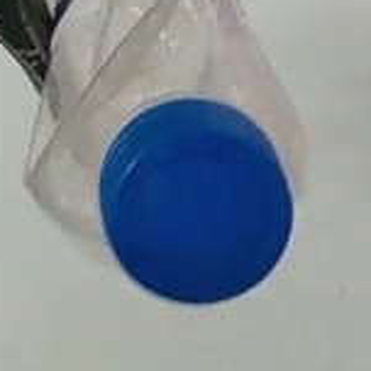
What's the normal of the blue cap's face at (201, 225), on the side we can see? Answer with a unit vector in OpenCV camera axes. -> (0.10, 0.17, -0.98)
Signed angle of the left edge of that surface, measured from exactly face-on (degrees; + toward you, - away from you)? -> 7
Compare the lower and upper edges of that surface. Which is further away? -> Lower
